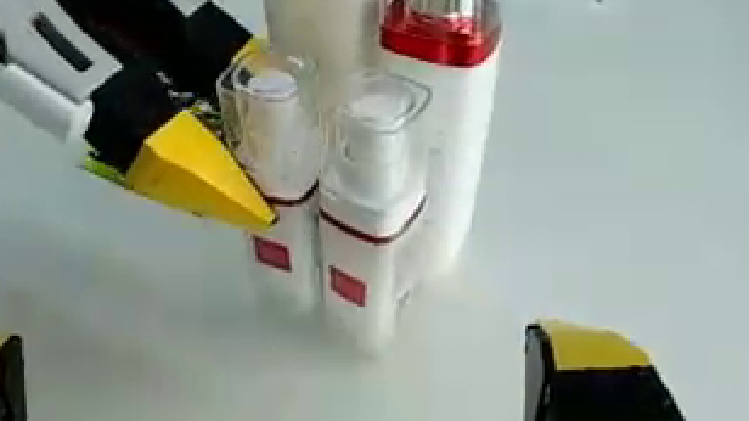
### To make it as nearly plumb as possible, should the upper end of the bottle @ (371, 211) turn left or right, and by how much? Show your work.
Ends: upper (381, 71); lower (356, 350)
Axis, lower to upper (right, down, forward): x=0.07, y=-0.79, z=-0.62
Up: x=0.02, y=-0.69, z=-0.72
Result: Turn it left by 3°.

